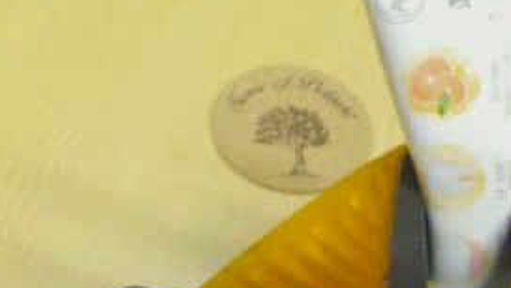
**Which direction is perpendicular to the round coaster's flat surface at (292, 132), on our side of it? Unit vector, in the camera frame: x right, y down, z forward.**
(0.08, -0.41, -0.91)

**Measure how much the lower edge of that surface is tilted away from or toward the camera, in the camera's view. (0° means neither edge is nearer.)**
Toward by 26°

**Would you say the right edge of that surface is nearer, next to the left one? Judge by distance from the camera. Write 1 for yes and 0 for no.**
0

